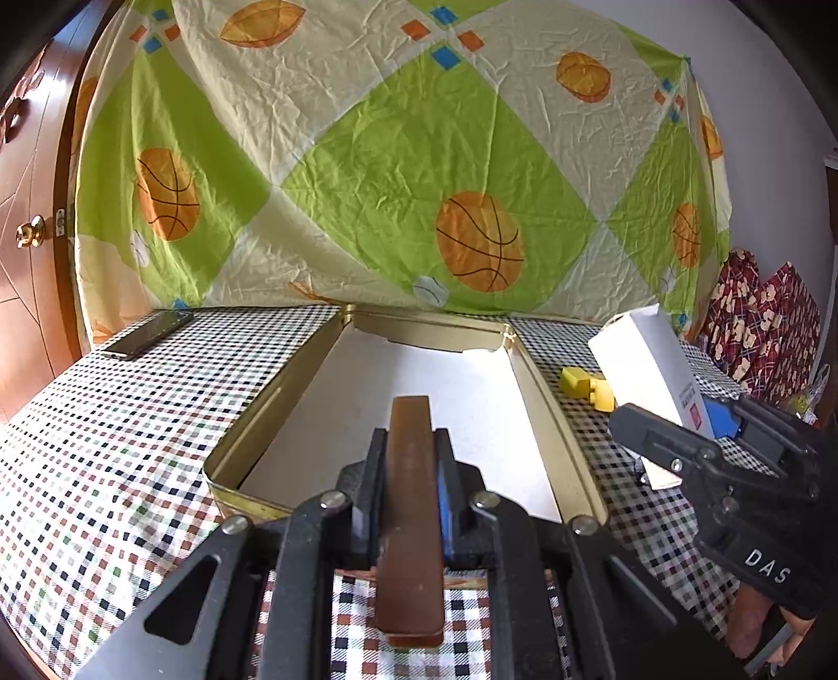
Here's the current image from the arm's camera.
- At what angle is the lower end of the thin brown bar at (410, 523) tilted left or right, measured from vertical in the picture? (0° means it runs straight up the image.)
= 0°
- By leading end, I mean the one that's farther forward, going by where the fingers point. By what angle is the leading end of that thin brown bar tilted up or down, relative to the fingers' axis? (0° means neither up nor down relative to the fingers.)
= 11° up
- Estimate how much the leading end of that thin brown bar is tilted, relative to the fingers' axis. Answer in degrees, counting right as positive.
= 1
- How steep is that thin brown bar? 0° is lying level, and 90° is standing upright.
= 1°
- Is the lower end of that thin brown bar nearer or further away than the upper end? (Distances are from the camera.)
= nearer
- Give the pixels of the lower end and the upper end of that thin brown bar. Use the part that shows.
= (409, 647) and (410, 396)
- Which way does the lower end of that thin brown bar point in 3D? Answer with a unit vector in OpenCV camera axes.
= [0.02, 0.40, -0.92]
